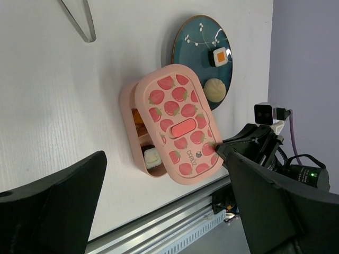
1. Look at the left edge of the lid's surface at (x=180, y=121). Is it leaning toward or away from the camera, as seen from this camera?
toward
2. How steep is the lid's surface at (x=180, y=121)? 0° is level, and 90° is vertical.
24 deg
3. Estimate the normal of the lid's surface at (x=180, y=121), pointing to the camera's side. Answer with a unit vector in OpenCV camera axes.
(0.29, 0.12, -0.95)
